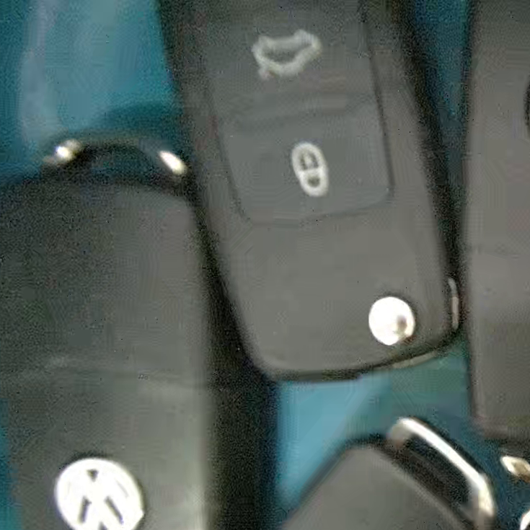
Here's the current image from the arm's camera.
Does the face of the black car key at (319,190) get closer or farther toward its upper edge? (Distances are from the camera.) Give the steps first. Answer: Normal (right, down, forward): [-0.52, -0.07, -0.85]
Result: farther
